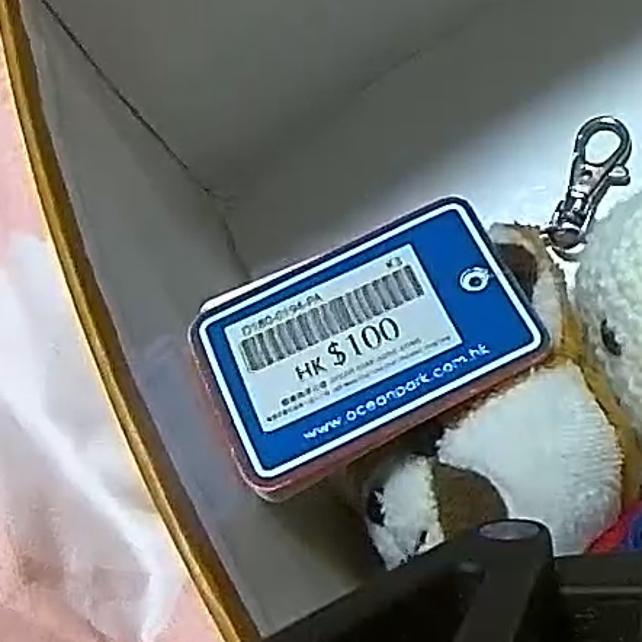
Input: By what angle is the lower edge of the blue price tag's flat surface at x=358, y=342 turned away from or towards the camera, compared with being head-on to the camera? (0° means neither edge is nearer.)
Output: 31 deg towards
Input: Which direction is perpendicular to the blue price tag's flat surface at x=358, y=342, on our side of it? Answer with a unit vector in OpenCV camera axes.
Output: (-0.15, -0.53, -0.83)
